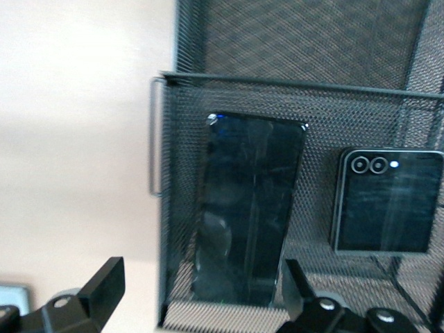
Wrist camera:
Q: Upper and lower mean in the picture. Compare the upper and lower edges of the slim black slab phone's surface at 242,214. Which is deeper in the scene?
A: lower
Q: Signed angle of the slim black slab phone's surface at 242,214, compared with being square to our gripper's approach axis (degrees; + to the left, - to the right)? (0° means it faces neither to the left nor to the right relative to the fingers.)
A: 7
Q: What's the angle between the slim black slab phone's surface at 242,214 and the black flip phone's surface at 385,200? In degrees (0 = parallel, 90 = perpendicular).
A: 4 degrees
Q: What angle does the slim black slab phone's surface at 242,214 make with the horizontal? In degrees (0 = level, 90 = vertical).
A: 4 degrees
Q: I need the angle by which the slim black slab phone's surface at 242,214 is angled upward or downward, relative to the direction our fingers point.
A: 8 degrees down
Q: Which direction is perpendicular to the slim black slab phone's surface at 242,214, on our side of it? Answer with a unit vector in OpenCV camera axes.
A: [-0.12, 0.24, -0.96]
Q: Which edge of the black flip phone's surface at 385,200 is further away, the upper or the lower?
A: lower
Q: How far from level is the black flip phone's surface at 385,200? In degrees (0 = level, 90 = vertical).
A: 1 degree
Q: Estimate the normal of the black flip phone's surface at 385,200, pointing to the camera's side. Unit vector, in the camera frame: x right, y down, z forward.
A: [-0.06, 0.22, -0.97]
